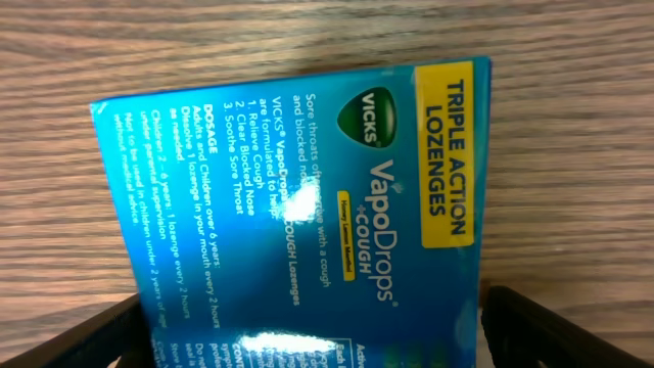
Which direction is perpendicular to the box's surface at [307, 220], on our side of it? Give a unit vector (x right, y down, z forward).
(-0.09, 0.21, -0.97)
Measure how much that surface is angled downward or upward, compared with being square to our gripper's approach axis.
Upward by 12°
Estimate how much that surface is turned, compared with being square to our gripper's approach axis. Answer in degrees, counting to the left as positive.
6
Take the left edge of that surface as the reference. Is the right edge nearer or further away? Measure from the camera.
Nearer
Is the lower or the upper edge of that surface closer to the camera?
The upper edge
